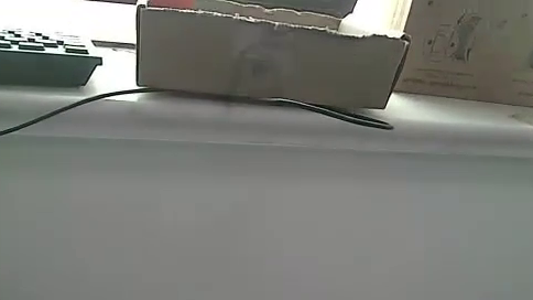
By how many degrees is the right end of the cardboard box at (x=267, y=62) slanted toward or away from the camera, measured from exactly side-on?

13 degrees away

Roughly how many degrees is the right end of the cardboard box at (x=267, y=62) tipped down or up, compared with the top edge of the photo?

7 degrees down

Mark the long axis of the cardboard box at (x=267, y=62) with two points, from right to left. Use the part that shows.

(x=401, y=77) and (x=136, y=46)

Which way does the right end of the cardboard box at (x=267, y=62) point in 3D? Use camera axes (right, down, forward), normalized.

x=0.97, y=0.09, z=0.23

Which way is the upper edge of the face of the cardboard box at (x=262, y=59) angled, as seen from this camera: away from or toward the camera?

Toward

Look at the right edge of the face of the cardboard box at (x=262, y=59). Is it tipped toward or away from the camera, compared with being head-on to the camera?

Away

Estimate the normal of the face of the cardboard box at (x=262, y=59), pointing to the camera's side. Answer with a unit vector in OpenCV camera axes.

x=0.16, y=0.49, z=-0.86

